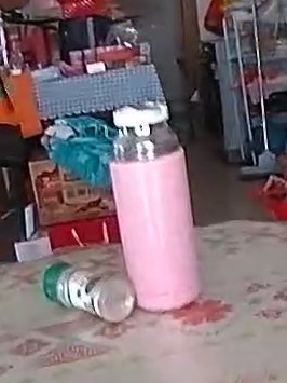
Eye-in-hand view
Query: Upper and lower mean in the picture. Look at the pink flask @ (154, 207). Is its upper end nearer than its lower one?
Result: Yes
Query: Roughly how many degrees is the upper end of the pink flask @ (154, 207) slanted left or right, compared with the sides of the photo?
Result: Left by 8 deg
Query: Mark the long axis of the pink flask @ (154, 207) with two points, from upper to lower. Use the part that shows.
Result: (141, 105) and (171, 310)
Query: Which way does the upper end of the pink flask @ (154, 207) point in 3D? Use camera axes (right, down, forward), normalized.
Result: [-0.15, -0.97, -0.19]
